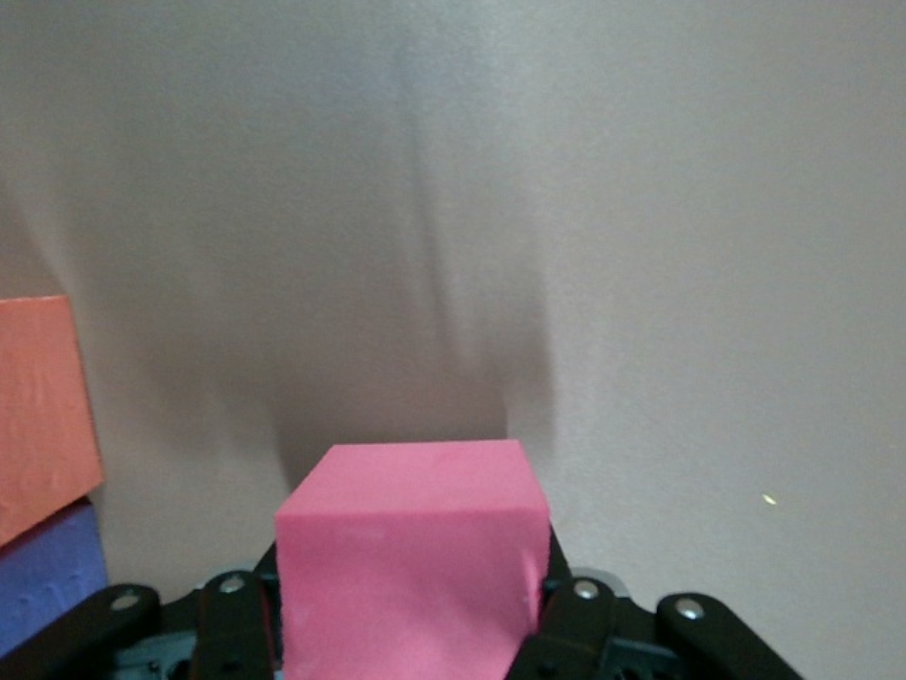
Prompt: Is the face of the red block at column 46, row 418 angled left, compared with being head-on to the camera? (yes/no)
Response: No.

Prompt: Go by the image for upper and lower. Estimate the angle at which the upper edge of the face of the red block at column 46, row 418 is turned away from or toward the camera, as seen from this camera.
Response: 8 degrees away.

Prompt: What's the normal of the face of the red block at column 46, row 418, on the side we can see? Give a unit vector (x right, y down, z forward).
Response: x=0.99, y=-0.12, z=-0.01

